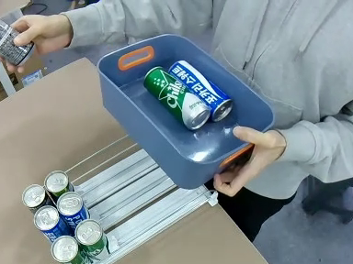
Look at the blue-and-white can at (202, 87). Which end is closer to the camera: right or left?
right
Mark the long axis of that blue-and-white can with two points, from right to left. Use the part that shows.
(228, 114) and (175, 62)
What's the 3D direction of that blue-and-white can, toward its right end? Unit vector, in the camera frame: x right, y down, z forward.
(0.60, 0.69, -0.40)
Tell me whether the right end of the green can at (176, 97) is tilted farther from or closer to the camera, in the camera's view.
closer
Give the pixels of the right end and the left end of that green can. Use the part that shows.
(204, 123) and (147, 72)
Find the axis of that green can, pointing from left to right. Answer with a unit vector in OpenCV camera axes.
(0.63, 0.64, -0.44)
